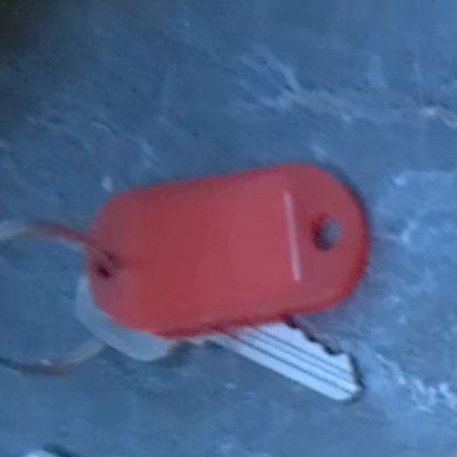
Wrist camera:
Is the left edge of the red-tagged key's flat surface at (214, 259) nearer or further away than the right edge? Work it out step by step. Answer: Normal (right, down, forward): (-0.69, -0.30, -0.66)
Result: further away
